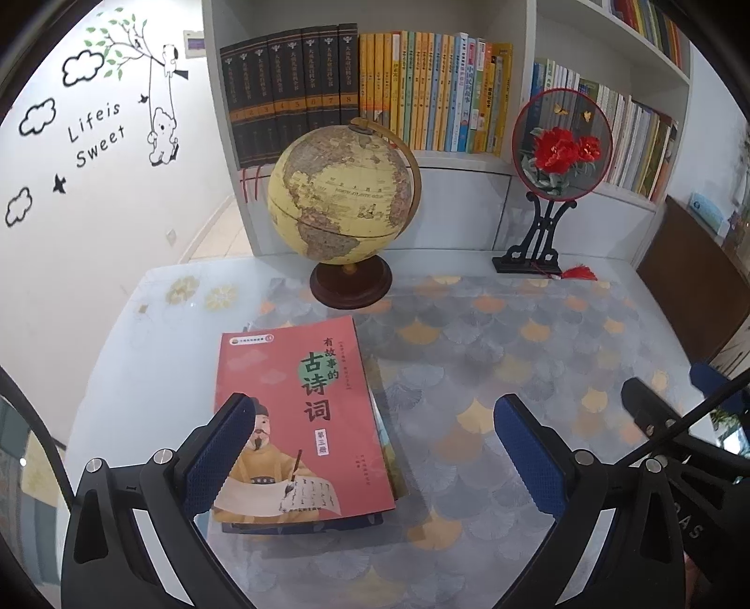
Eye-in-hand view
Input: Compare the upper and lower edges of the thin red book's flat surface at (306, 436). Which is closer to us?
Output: lower
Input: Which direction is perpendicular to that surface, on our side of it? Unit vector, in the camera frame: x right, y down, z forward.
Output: [0.00, -0.69, -0.73]
